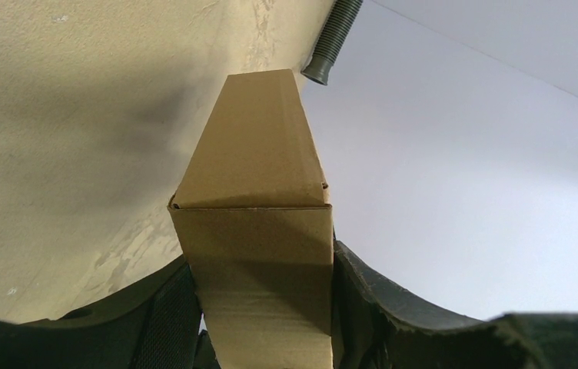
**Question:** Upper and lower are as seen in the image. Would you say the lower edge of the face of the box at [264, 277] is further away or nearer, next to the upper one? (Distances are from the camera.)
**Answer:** Further away

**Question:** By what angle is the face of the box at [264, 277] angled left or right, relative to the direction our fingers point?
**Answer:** Left by 2°

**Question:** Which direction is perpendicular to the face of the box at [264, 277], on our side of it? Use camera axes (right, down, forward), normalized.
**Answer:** (-0.02, 0.48, -0.88)

